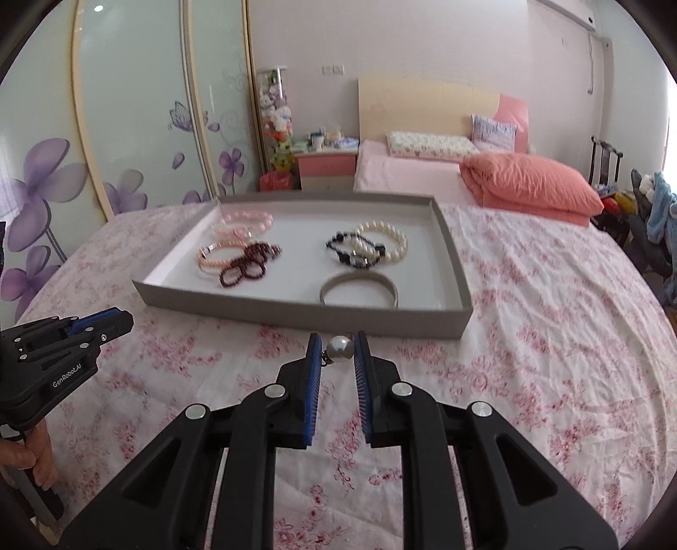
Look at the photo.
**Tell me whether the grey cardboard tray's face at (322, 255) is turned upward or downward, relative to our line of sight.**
Up.

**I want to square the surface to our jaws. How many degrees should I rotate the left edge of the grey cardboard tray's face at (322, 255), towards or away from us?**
Turn it towards us by 3°.

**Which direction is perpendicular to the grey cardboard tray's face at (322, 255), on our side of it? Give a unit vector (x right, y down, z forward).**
(-0.05, -0.74, -0.67)

